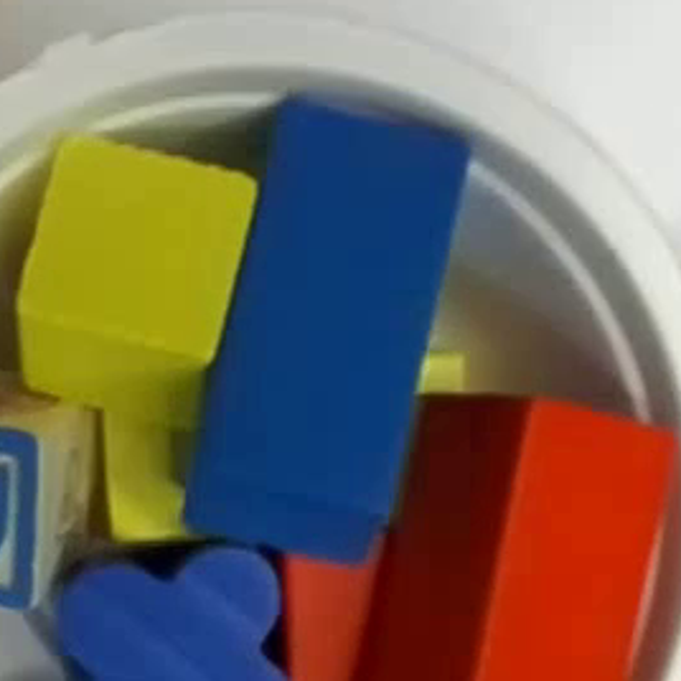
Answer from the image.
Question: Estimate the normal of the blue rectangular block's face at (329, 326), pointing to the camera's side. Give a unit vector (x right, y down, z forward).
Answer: x=0.15, y=-0.35, z=-0.92

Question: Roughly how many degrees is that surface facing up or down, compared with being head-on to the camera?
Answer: 21° up.

